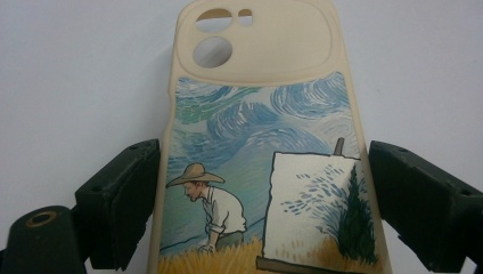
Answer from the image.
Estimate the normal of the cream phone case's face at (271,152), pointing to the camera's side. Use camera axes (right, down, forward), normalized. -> x=-0.03, y=-0.38, z=-0.92
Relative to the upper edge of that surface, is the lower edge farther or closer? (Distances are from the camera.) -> closer
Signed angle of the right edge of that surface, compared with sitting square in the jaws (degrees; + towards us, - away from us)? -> 2
